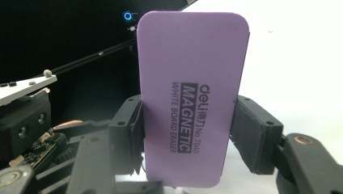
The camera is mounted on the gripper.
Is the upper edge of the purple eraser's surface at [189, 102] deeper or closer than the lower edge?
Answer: Closer
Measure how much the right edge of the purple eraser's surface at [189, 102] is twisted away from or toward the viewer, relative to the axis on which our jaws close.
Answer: Toward the viewer by 2 deg
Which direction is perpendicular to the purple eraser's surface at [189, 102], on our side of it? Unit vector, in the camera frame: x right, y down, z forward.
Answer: (-0.03, 0.29, -0.96)
